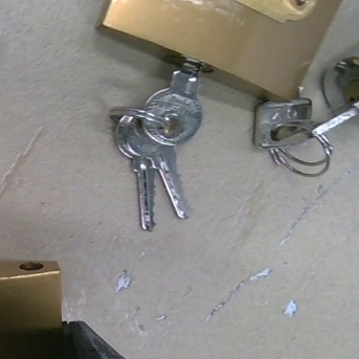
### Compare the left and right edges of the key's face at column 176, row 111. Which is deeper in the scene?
right

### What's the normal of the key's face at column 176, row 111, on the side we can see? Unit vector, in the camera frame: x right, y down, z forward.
[0.28, 0.23, -0.93]

